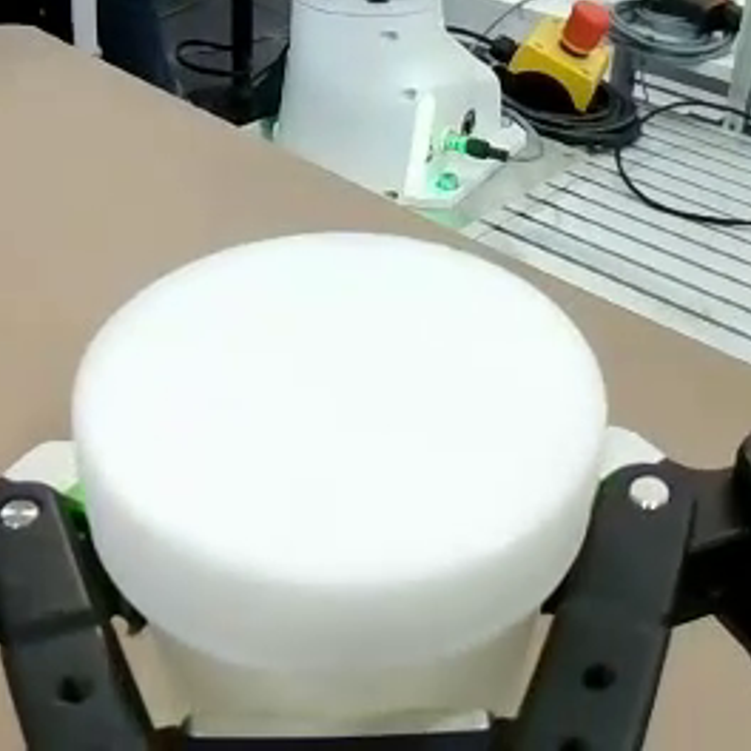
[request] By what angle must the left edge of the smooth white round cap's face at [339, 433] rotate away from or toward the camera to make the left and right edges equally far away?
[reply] turn it 3° toward the camera
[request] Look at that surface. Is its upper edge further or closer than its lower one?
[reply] further
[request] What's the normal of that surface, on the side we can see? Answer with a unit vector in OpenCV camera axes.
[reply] x=-0.02, y=-0.74, z=-0.67
